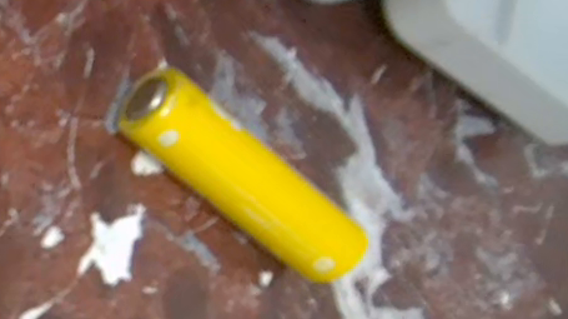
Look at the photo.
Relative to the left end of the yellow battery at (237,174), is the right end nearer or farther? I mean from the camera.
farther
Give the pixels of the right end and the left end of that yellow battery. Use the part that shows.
(349,271) and (135,86)
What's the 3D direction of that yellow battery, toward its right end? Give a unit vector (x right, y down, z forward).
[0.55, 0.56, 0.61]
